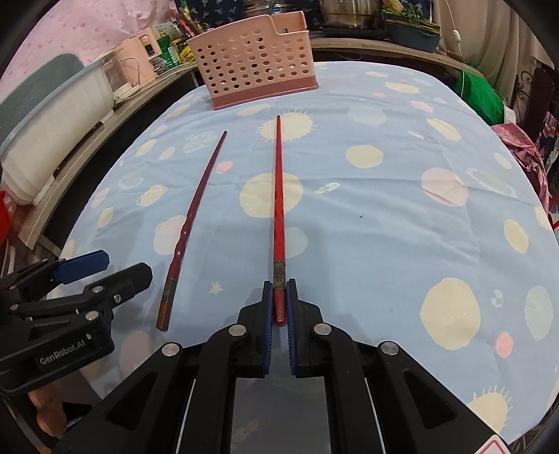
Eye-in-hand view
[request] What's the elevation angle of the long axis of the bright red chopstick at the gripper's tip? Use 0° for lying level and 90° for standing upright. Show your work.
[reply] Ends: upper [278, 115]; lower [279, 326]
Axis, lower to upper (right, down, forward): [0.00, -0.80, 0.59]
Up: [-0.21, -0.56, -0.80]
Result: 1°
